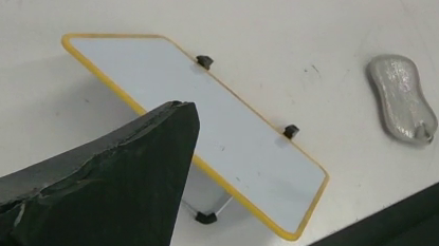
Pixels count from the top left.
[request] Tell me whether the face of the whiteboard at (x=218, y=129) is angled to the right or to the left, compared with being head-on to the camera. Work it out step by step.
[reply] Normal (right, down, forward): (0.54, -0.75, -0.37)
Result: To the right
